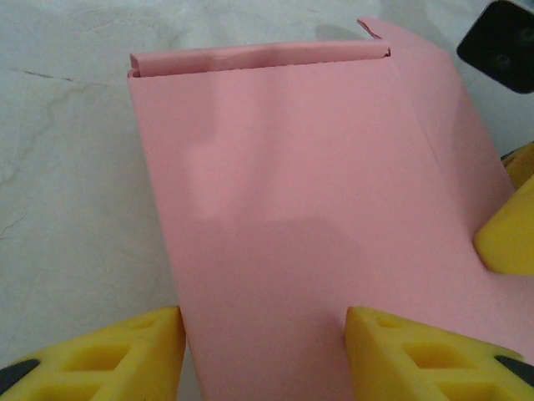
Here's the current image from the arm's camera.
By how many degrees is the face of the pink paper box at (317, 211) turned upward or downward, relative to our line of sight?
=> upward by 20 degrees
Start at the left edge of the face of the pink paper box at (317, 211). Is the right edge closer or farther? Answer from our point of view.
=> farther
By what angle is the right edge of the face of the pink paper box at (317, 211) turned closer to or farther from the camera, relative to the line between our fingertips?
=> farther from the camera by 14 degrees
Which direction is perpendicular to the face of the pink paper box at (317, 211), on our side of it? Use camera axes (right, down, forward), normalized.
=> (0.25, -0.35, -0.90)
